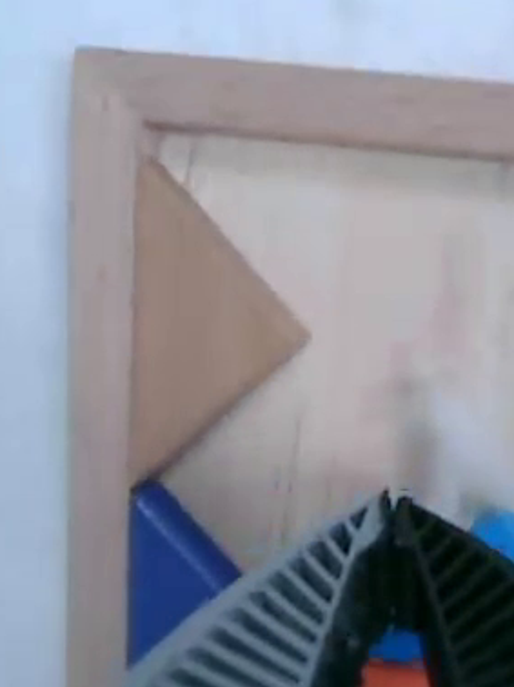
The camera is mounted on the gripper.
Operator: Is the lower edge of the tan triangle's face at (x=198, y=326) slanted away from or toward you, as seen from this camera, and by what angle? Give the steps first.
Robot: Normal (right, down, forward): [-0.27, 0.06, -0.96]
Result: 2° away
